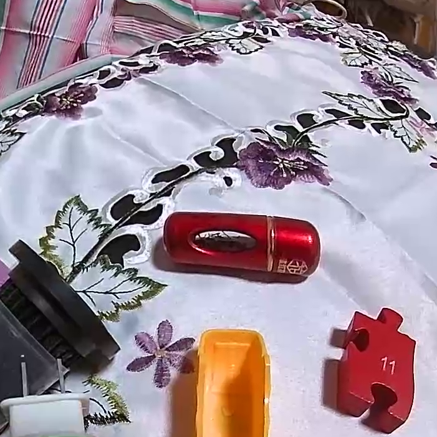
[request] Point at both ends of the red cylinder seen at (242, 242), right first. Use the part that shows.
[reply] (319, 251) and (163, 238)
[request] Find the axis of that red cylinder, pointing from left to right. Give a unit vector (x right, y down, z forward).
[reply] (1.00, 0.01, -0.09)
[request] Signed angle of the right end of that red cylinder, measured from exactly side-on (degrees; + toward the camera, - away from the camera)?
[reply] 2
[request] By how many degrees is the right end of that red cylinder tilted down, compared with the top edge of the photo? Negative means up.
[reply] 5
